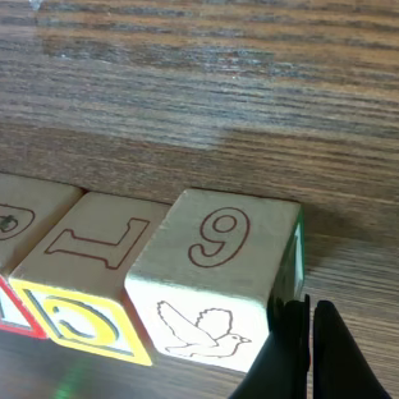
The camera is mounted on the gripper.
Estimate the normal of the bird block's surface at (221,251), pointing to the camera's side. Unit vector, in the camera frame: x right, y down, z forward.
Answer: (-0.17, -0.73, -0.66)
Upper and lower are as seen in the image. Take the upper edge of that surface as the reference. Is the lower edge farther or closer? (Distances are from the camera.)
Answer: closer
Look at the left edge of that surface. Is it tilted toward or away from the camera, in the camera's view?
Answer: away from the camera
